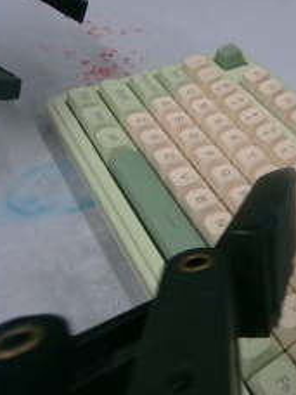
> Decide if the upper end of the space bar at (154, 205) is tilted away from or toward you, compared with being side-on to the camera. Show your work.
Ends: upper (118, 151); lower (188, 256)
Axis, lower to upper (right, down, forward): x=-0.37, y=-0.62, z=0.70
Result: Away from me
